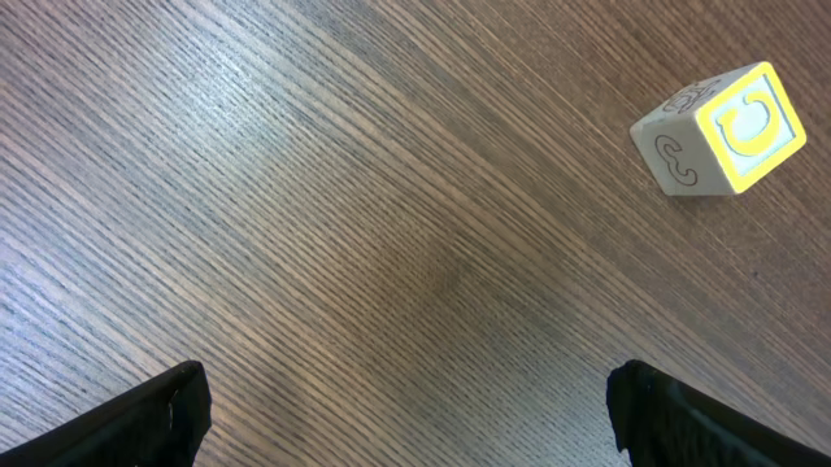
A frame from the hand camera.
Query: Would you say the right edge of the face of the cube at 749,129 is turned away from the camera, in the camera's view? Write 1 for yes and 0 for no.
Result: 1
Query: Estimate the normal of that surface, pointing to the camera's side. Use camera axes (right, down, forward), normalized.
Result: (0.11, 0.06, -0.99)
